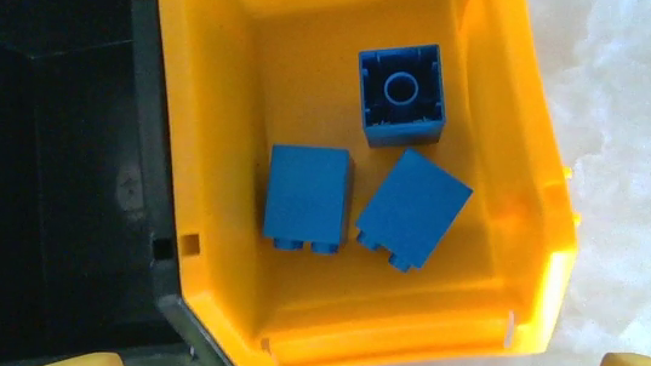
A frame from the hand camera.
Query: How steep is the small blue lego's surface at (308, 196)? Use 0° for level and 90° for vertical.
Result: 1°
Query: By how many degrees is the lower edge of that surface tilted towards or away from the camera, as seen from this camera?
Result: 6° towards
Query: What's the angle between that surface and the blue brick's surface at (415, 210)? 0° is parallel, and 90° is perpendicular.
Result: 2°
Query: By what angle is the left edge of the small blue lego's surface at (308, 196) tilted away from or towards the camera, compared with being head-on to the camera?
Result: 12° away
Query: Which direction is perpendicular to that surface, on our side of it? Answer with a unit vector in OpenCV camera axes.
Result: [-0.17, -0.13, -0.98]
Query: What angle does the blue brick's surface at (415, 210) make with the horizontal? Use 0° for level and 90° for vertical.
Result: 2°
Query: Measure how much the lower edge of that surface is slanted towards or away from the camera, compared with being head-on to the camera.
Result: 4° towards
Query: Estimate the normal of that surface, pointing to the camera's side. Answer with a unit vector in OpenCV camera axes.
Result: [-0.13, -0.13, -0.98]
